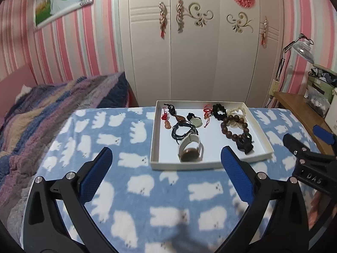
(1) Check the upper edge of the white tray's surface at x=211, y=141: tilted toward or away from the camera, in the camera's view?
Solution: away
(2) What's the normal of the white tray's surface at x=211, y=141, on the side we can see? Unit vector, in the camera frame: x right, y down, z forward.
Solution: [0.01, -0.71, -0.70]
